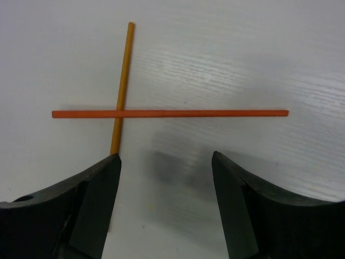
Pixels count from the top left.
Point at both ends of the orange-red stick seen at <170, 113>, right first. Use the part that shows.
<288, 113> and <52, 114>

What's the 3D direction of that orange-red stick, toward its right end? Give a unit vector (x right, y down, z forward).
x=0.96, y=0.01, z=-0.29

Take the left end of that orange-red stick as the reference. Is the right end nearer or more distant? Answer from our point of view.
Nearer

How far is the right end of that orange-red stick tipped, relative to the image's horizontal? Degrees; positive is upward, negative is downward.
0

